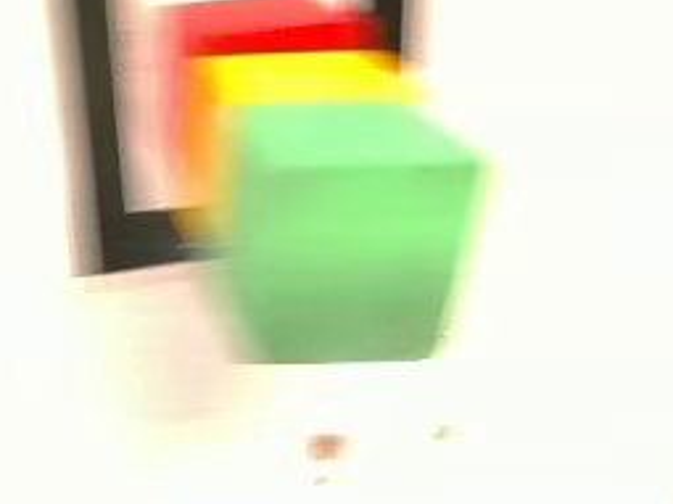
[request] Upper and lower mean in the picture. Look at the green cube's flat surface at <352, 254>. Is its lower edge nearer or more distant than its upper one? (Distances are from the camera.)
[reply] More distant.
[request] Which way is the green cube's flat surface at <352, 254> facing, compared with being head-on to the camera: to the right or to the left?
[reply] Right.
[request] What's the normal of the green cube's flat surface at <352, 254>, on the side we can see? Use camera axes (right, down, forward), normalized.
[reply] [0.29, 0.40, -0.87]
